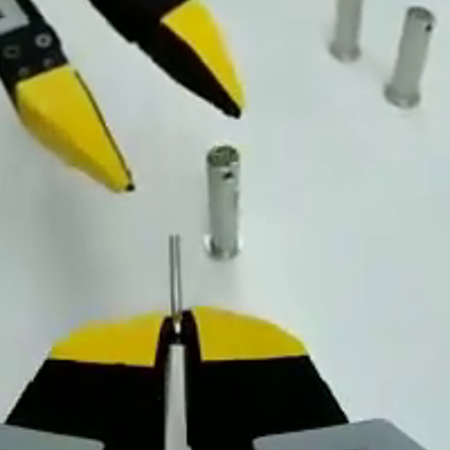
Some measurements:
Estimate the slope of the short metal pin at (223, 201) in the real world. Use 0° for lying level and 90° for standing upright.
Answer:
88°
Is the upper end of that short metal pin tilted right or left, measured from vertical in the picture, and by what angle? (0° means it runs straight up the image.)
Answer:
0°
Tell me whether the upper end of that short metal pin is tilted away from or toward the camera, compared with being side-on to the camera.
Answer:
toward the camera
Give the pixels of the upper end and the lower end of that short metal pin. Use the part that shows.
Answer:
(223, 145) and (223, 257)
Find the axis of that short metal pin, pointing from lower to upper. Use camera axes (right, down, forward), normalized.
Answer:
[0.00, -0.62, -0.78]
